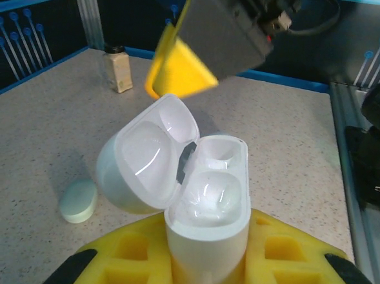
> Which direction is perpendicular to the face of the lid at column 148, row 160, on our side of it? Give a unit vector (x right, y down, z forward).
(0.78, -0.51, -0.36)
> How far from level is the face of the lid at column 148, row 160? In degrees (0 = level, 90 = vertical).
51 degrees.
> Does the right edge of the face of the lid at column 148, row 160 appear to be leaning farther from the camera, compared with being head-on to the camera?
Yes.
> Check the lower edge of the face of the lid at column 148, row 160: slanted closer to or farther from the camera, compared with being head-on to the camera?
Closer.
